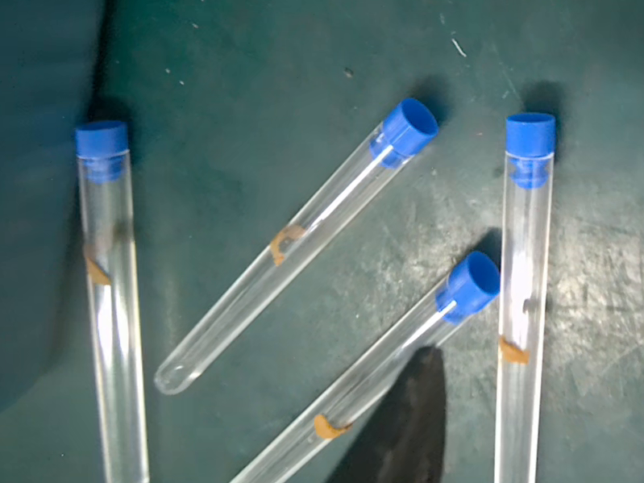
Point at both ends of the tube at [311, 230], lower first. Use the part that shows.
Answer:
[160, 390] and [427, 109]
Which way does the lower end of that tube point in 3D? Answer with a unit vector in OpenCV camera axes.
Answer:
x=-0.51, y=0.51, z=0.70
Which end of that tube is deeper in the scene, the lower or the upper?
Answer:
Lower.
